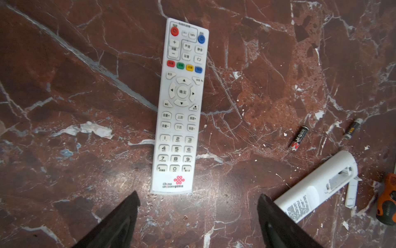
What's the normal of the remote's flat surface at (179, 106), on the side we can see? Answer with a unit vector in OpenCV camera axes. [0.28, 0.07, -0.96]
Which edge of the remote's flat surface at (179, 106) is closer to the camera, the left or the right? The left edge
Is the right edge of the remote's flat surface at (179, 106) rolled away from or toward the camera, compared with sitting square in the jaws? Away from the camera
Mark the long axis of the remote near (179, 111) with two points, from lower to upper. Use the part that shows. (172, 194) and (188, 21)
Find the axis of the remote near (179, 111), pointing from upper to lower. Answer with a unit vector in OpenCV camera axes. [-0.10, 0.99, 0.04]
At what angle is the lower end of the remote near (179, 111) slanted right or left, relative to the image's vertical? 5° left
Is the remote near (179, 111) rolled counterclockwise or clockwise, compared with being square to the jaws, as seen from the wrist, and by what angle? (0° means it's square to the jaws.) 7° clockwise
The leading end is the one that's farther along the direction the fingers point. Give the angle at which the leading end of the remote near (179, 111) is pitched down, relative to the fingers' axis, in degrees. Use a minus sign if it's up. -66
